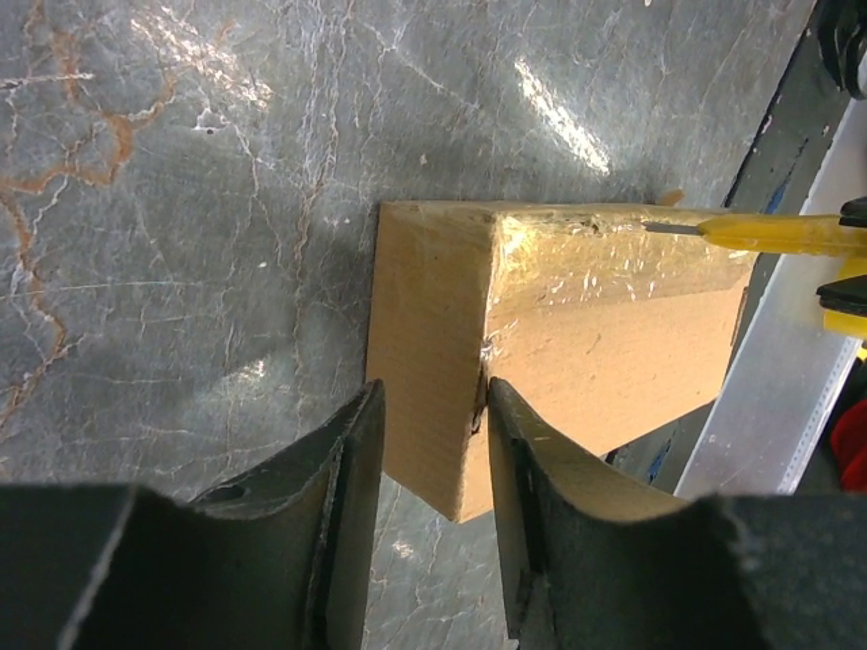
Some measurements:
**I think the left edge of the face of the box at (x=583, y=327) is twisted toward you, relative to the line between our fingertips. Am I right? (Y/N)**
Y

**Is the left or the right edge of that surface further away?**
the right edge

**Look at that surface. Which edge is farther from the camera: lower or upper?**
the lower edge

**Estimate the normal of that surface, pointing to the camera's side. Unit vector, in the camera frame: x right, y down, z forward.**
[0.63, 0.31, -0.71]

